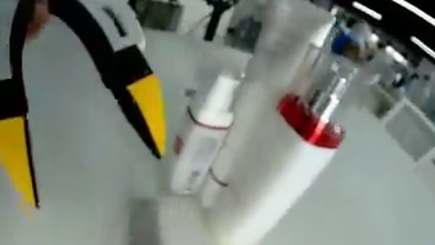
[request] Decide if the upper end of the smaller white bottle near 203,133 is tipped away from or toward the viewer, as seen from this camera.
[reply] Toward
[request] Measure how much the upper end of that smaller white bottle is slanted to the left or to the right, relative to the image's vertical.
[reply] Right by 21 deg
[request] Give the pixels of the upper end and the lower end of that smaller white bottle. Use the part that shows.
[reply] 227,71 and 178,195
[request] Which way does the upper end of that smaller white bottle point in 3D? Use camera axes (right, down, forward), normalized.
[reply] [0.35, -0.85, -0.39]
